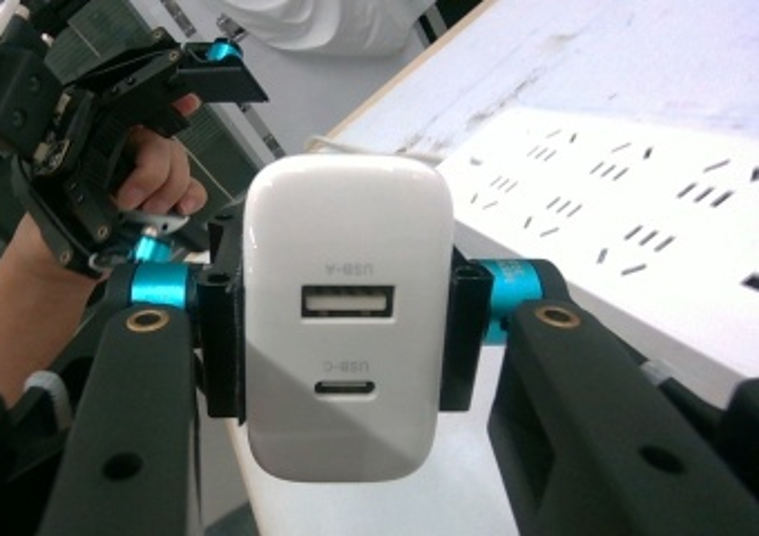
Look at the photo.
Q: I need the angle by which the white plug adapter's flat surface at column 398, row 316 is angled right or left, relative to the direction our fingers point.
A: left by 4°
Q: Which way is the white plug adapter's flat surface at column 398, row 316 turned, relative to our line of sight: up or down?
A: down
